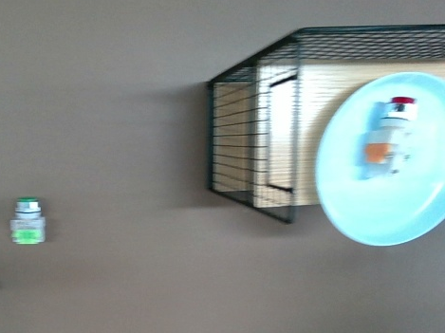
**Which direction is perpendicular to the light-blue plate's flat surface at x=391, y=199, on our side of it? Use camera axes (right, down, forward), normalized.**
[0.36, 0.07, -0.93]

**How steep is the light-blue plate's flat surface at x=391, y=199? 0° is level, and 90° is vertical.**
2 deg

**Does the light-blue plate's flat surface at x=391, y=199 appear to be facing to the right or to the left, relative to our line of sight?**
To the right

